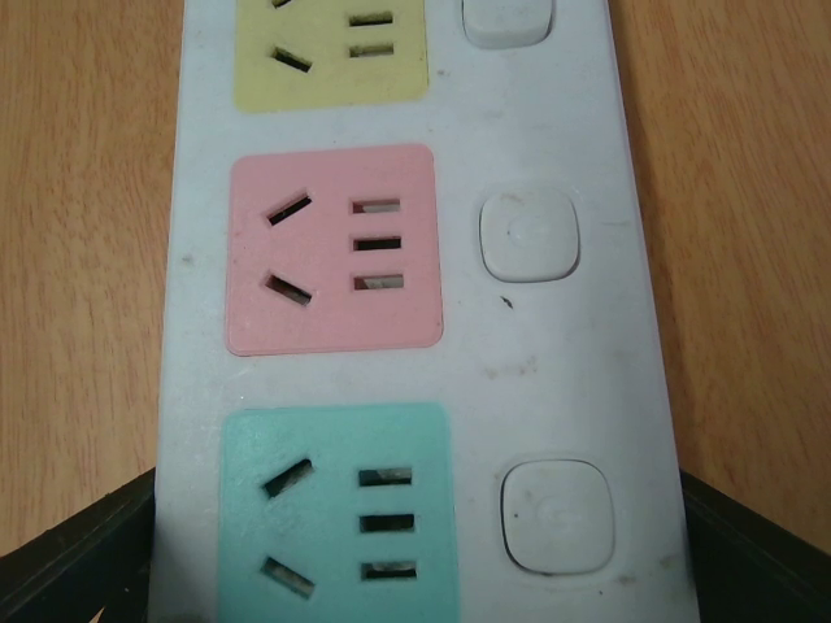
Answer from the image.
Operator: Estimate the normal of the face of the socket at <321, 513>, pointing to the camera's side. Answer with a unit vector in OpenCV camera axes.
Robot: [-0.05, -0.20, -0.98]
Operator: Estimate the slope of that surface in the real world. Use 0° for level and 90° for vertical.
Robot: 1°
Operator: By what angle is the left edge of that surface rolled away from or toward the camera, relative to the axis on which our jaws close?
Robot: 3° away from the camera
